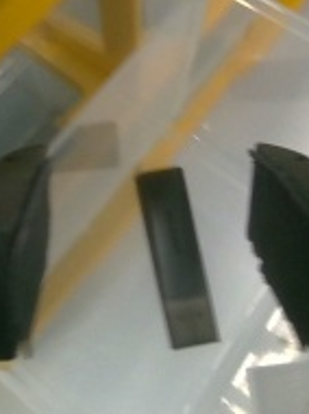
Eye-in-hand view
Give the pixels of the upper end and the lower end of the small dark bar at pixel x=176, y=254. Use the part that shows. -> x=157, y=170 and x=197, y=345
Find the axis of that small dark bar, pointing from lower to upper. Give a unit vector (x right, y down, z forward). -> x=-0.21, y=-0.96, z=0.21
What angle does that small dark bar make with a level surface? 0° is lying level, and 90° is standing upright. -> 3 degrees.
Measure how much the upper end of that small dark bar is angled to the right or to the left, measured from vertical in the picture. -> Left by 13 degrees.
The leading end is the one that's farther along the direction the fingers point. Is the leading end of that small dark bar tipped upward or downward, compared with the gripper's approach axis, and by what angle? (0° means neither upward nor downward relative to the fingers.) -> Up by 52 degrees.
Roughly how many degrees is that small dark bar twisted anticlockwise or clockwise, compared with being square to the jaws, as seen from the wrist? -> Anticlockwise by 13 degrees.
